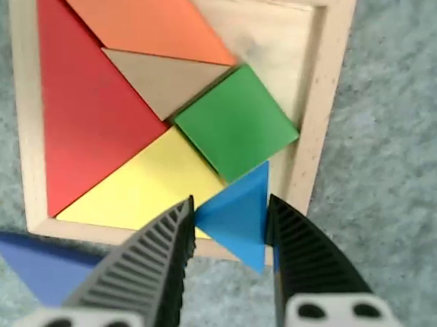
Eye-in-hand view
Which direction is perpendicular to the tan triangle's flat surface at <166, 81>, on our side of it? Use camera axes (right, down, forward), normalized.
(-0.01, 0.50, -0.87)
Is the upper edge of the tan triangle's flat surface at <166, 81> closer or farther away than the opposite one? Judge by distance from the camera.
closer
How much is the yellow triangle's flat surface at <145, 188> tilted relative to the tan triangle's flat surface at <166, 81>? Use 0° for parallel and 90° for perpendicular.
1 degree
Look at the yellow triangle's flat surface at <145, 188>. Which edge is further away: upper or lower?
lower
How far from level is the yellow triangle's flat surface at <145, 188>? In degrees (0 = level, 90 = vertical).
2 degrees
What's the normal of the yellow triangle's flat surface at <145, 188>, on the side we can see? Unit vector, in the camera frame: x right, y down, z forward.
(-0.02, 0.48, -0.88)
